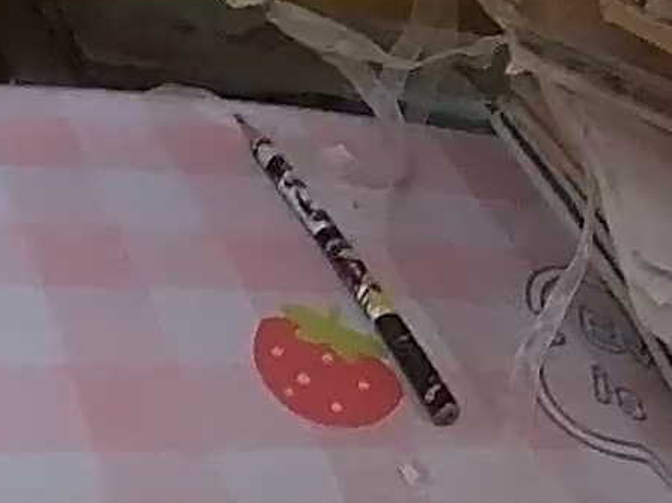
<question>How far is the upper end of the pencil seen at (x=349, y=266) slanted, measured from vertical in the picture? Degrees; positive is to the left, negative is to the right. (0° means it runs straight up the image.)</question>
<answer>35</answer>
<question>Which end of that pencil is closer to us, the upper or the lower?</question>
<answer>the lower end</answer>
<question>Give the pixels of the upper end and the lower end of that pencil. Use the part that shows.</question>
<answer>(x=235, y=115) and (x=452, y=424)</answer>
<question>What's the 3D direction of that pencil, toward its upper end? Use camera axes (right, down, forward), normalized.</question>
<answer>[-0.45, -0.61, 0.66]</answer>
